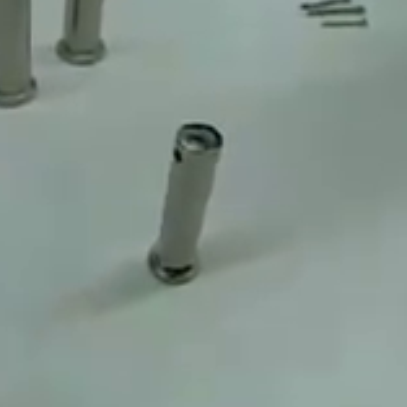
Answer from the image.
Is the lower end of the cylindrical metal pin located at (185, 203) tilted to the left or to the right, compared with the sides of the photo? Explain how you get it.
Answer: Ends: lower (168, 282); upper (203, 124)
Result: Left
